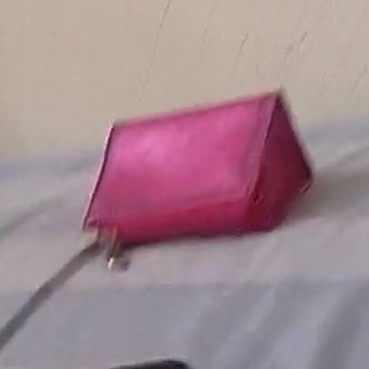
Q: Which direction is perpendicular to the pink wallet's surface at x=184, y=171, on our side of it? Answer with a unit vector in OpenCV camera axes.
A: (-0.51, -0.53, -0.68)
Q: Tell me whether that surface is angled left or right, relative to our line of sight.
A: Left.
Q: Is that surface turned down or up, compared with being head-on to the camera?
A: Up.
